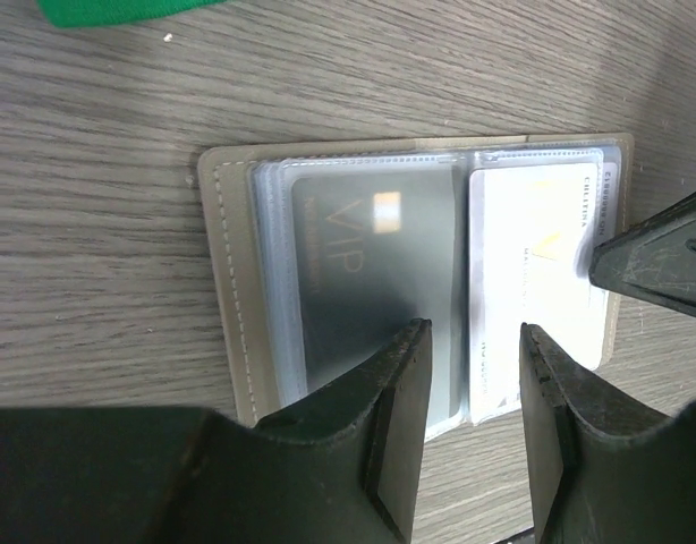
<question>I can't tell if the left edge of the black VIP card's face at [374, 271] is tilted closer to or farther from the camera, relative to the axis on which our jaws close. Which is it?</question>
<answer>Closer to the camera.</answer>
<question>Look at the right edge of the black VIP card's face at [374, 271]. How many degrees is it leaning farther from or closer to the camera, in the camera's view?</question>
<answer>Farther from the camera by 25 deg.</answer>
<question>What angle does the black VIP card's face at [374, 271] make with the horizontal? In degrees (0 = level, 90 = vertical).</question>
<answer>0 deg.</answer>
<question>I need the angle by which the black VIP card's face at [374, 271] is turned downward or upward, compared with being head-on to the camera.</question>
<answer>Downward by 17 deg.</answer>
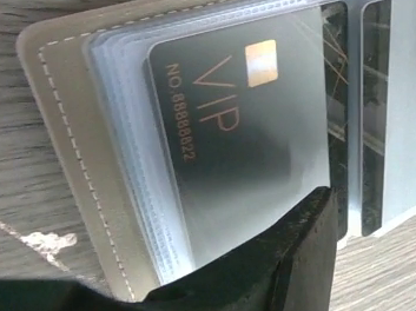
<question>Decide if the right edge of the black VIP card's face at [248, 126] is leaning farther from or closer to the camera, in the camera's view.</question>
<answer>Farther from the camera.</answer>
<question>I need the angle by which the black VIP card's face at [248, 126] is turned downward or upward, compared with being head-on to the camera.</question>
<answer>Downward by 27 deg.</answer>
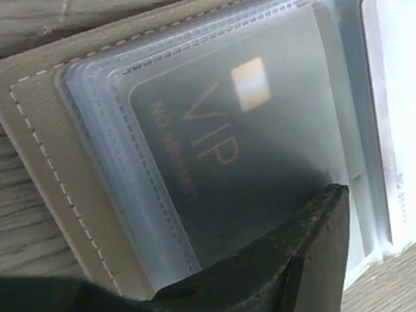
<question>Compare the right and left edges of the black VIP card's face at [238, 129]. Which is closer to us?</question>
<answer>The left edge.</answer>
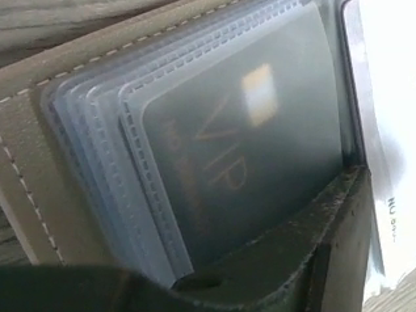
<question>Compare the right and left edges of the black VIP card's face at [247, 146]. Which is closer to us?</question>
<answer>The left edge.</answer>
